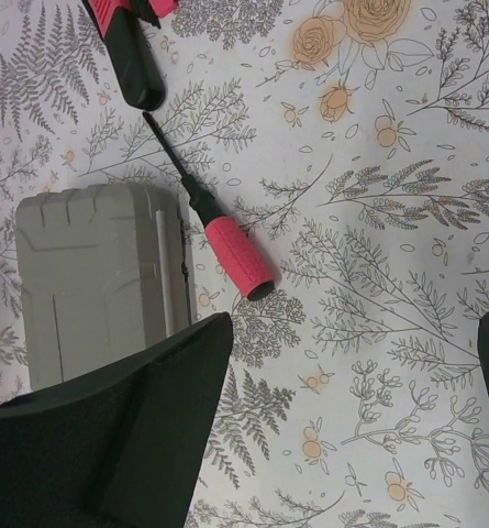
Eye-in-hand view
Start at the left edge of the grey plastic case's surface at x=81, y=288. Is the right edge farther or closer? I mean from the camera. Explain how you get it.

Normal (right, down, forward): x=-0.59, y=0.07, z=-0.80
Result: closer

